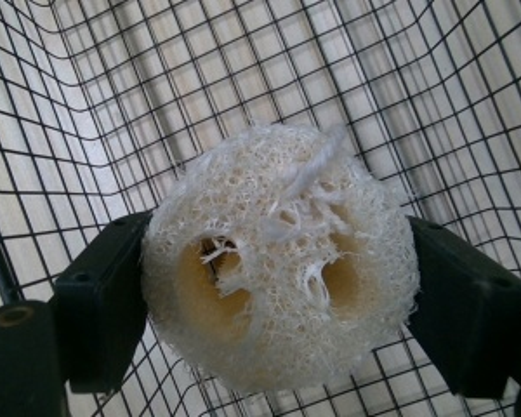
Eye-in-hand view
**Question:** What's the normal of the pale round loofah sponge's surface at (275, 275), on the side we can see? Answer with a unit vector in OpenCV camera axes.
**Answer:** [0.03, 0.20, -0.98]

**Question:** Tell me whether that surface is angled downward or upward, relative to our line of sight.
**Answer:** Down

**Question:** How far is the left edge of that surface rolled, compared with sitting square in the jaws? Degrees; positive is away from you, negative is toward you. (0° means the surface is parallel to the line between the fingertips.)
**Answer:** 3

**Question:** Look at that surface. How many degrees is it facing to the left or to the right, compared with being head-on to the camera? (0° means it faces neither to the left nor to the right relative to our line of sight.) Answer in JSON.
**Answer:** {"direction": "right", "degrees": 4}

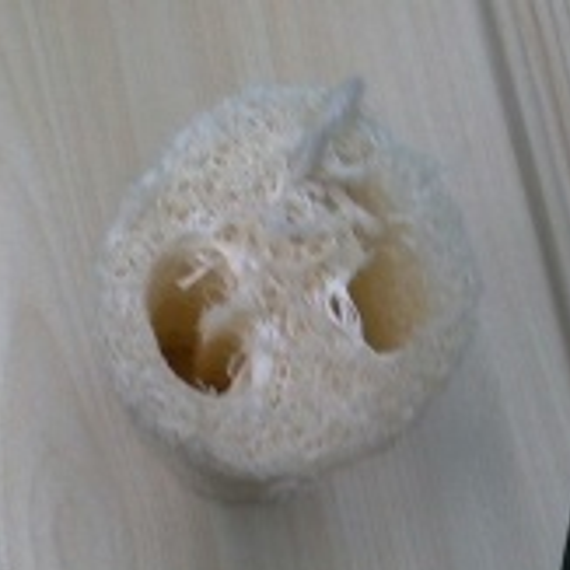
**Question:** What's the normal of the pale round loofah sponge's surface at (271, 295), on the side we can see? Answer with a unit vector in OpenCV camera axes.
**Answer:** [0.10, -0.11, -0.99]

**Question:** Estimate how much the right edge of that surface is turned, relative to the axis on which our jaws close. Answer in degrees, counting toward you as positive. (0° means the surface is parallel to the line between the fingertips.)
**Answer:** 1

